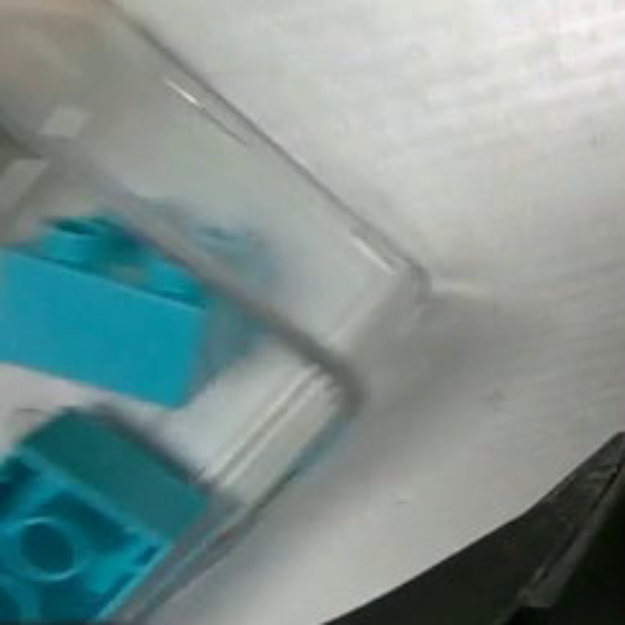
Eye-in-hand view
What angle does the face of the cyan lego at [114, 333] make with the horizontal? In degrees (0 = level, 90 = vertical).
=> 3 degrees
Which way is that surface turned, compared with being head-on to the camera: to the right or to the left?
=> Left
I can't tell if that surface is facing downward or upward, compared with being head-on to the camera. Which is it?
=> Down
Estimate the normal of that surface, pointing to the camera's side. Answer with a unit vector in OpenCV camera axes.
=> [-0.31, 0.26, -0.92]
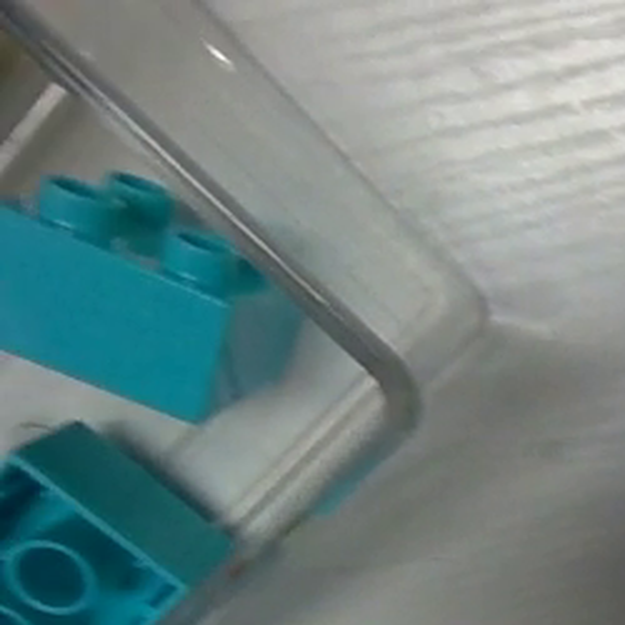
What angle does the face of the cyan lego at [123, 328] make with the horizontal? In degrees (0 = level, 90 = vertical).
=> 3 degrees
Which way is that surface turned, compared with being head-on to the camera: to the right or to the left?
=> Left
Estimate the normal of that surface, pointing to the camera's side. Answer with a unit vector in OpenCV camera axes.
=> [-0.34, 0.14, -0.93]
